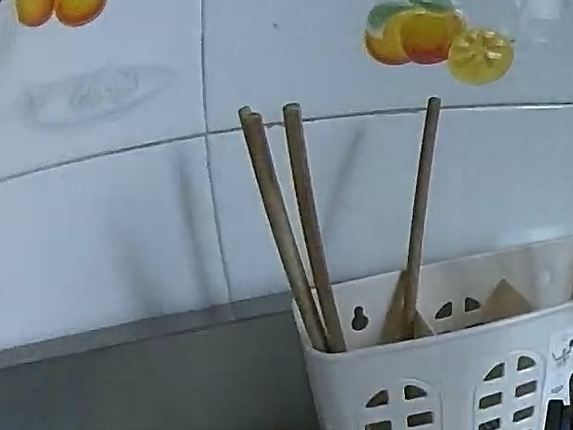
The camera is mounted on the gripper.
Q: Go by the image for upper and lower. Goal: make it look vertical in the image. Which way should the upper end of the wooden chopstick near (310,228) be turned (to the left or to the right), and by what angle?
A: turn it 11° to the right
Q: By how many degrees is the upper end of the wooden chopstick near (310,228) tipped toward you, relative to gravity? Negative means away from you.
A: 4
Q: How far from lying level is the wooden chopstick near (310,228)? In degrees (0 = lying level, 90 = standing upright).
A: 84°
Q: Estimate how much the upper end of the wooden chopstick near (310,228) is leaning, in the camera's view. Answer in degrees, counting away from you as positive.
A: -27
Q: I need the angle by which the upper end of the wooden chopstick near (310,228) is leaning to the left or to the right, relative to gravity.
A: 5° to the left
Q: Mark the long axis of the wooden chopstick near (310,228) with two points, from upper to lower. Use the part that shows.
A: (291,102) and (339,352)
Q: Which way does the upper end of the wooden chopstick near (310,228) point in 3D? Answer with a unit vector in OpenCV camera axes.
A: (-0.20, -0.89, -0.40)
